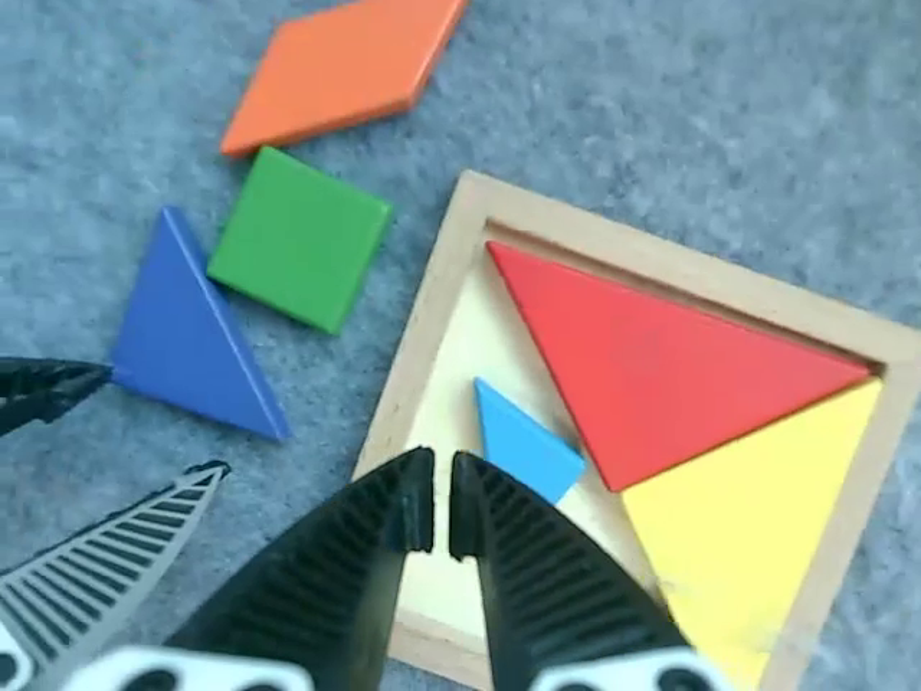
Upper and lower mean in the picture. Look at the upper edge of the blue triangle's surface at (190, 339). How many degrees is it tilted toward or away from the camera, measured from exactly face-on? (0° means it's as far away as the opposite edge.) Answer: toward by 3 deg
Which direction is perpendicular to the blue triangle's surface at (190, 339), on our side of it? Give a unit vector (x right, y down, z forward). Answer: (-0.04, 0.05, -1.00)
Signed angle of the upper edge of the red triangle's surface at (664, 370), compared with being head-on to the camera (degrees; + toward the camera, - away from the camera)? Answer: 5
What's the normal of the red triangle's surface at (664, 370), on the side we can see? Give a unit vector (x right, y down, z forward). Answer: (-0.05, 0.04, -1.00)
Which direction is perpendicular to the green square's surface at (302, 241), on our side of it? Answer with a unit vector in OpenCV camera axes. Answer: (-0.03, 0.04, -1.00)
